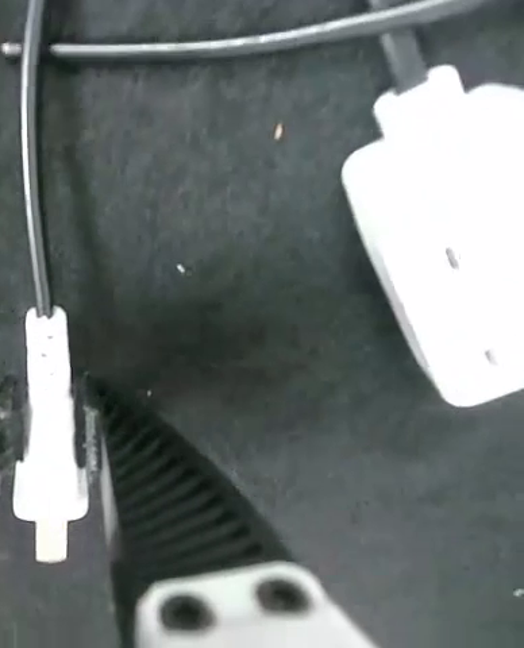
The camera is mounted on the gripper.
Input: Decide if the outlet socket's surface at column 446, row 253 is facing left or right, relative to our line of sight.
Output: right
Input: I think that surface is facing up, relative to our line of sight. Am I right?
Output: no
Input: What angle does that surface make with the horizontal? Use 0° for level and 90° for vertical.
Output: 14 degrees
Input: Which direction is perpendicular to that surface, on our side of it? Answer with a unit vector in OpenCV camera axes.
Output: [0.08, 0.33, -0.94]
